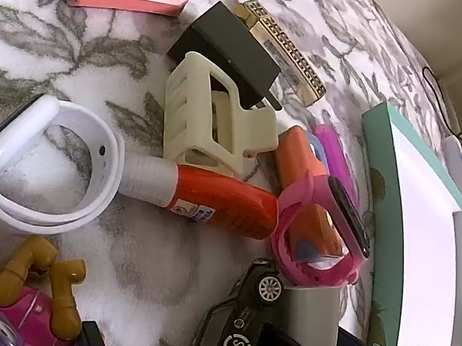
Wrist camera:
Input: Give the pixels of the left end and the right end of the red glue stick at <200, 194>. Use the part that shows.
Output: <122, 172> and <277, 219>
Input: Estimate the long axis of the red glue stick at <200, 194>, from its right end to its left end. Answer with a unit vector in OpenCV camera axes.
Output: x=-0.86, y=-0.27, z=-0.43
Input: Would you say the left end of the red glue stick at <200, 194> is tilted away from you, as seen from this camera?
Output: Nope.
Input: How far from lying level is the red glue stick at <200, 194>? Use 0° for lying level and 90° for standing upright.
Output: 6°.
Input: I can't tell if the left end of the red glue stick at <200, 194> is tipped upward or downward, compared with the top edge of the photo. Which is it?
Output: Up.
